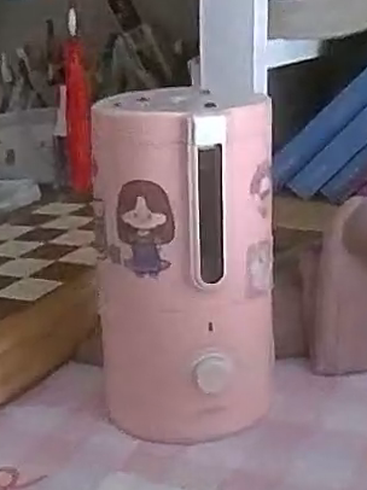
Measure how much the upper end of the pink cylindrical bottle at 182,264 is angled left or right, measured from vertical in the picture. 0 degrees.
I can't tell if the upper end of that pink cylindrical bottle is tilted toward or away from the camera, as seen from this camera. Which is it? Toward.
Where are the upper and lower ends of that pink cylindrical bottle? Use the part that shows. 184,89 and 183,441
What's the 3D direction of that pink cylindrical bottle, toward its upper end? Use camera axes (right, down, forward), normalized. [-0.01, -0.95, -0.31]
